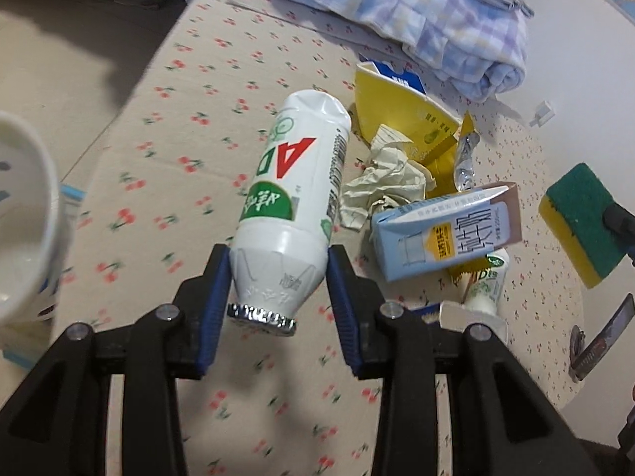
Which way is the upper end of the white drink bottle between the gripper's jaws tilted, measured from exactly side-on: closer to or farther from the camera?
Farther from the camera.
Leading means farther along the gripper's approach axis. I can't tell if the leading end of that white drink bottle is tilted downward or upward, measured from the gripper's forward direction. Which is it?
Upward.
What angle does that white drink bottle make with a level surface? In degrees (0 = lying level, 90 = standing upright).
3°.
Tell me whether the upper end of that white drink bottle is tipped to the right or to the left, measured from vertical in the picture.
To the right.
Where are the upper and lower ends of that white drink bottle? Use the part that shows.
column 320, row 90 and column 262, row 330
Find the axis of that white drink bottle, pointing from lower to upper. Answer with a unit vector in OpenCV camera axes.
x=0.18, y=-0.91, z=0.37
